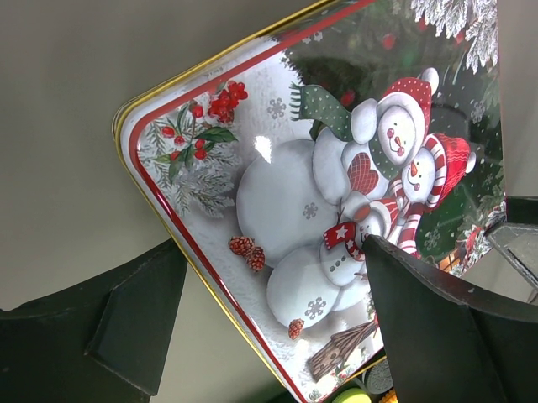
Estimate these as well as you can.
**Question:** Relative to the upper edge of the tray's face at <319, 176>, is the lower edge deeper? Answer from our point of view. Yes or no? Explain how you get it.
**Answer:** Normal (right, down, forward): x=0.42, y=0.27, z=-0.87
Result: yes

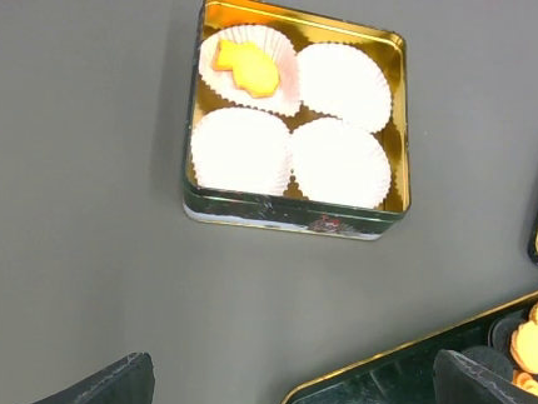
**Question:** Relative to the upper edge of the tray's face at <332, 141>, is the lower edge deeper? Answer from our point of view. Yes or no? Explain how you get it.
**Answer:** Normal (right, down, forward): x=0.19, y=-0.43, z=-0.88
Result: no

